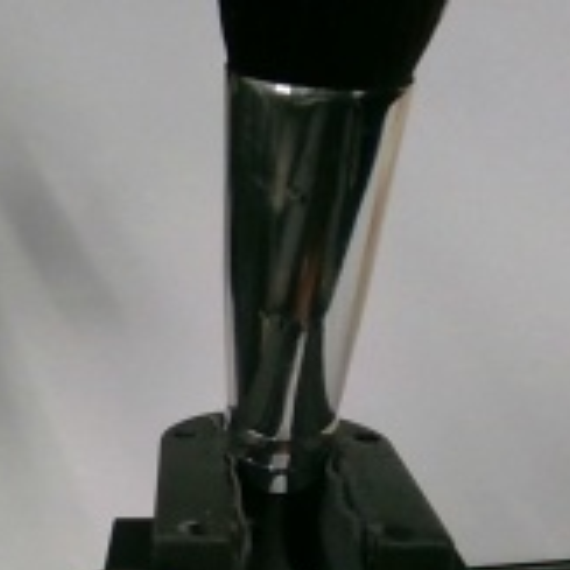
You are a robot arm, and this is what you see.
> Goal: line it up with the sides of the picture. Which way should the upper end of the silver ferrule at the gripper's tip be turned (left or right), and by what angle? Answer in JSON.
{"turn": "left", "degrees": 6}
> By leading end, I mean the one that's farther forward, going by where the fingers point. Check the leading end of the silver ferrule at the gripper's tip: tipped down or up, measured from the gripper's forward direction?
Down
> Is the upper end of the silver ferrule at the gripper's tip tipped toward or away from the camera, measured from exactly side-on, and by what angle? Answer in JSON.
{"direction": "toward", "degrees": 33}
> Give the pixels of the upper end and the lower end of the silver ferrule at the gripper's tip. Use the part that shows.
(317, 79) and (277, 492)
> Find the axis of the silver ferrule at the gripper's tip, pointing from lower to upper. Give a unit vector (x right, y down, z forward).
x=0.07, y=-0.86, z=-0.50
